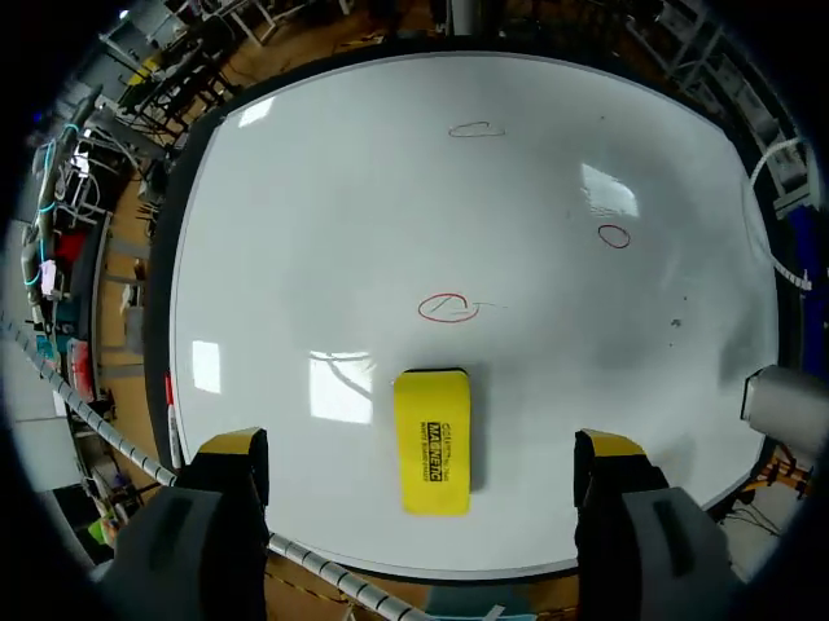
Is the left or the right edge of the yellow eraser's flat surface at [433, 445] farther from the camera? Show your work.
Normal (right, down, forward): (-0.20, -0.09, -0.98)
Result: left
